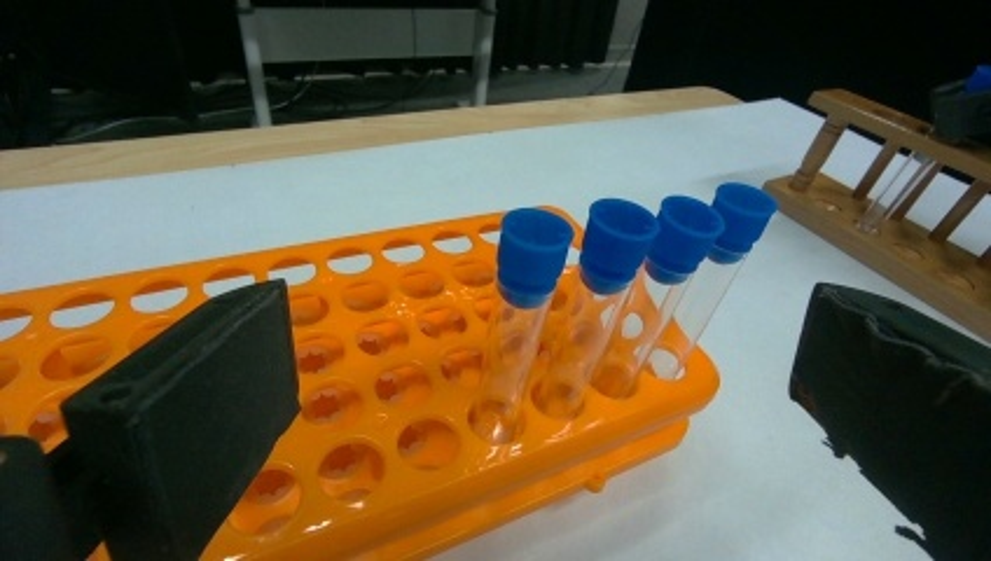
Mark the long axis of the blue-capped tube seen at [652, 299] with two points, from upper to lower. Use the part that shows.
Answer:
[701, 201] and [604, 394]
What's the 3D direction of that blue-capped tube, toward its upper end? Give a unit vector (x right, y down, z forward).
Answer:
[0.12, -0.70, -0.70]
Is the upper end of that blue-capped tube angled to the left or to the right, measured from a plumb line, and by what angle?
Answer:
to the right by 2 deg
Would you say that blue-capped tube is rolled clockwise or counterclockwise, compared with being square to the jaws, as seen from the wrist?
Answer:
clockwise
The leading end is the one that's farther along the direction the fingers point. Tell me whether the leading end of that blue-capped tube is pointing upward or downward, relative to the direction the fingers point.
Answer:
downward
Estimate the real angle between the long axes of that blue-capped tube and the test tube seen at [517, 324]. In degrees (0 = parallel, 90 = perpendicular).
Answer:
1 deg
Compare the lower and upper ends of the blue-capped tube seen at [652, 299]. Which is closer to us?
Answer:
the upper end
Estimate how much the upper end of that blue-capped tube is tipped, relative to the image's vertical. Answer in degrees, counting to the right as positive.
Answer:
27
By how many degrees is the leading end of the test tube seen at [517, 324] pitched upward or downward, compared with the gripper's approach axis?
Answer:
downward by 62 deg
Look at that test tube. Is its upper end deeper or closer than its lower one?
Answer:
closer
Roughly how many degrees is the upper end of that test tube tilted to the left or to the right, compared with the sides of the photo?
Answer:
to the right by 13 deg
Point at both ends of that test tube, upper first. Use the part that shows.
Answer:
[543, 210] and [490, 442]
